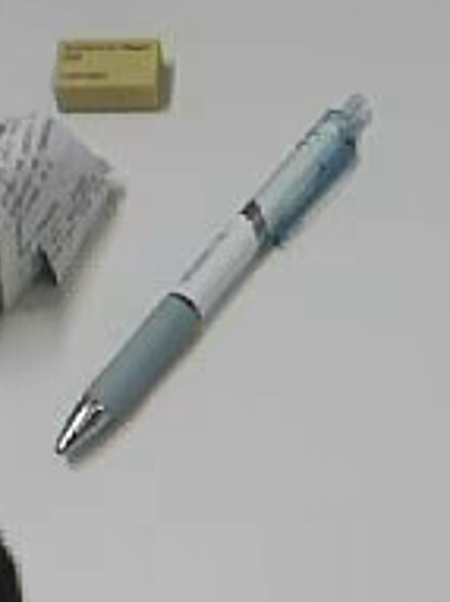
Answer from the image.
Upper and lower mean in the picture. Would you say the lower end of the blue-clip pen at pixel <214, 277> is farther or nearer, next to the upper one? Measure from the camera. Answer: nearer
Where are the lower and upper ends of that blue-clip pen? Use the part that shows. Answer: <58, 452> and <368, 103>
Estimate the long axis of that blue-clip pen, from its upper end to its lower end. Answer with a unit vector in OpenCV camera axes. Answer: x=-0.58, y=0.67, z=-0.47
